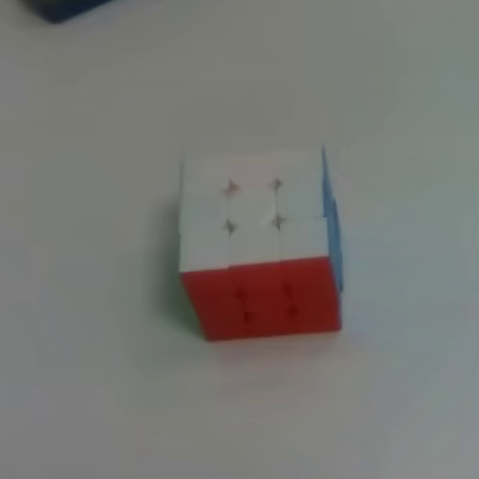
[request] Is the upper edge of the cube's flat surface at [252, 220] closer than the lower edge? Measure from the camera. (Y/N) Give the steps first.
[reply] Normal (right, down, forward): (-0.19, -0.58, -0.79)
Result: N
